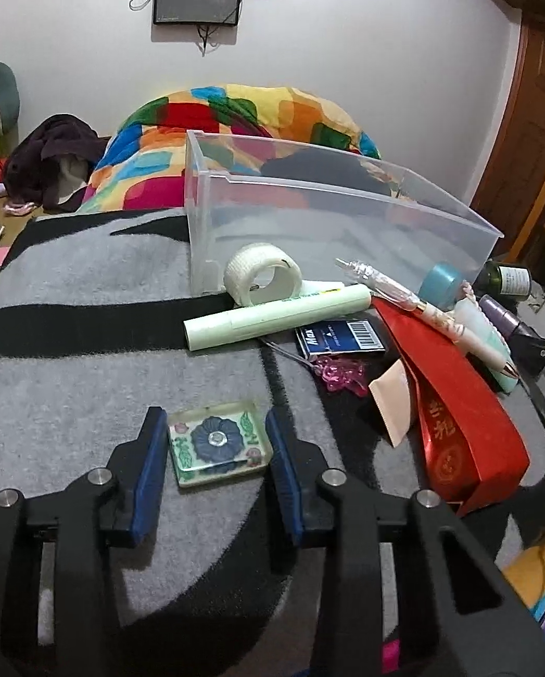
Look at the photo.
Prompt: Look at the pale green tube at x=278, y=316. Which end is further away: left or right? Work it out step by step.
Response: Ends: right x=370, y=295; left x=186, y=338
Axis, left to right (right, down, forward): [0.91, -0.23, 0.34]
Result: Right.

